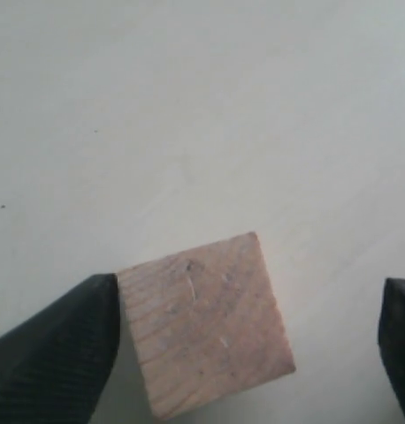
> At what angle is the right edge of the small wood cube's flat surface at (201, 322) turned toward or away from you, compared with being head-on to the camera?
Away by 1°
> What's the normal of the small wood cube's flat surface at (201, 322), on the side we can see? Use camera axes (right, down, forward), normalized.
[0.02, -0.12, -0.99]
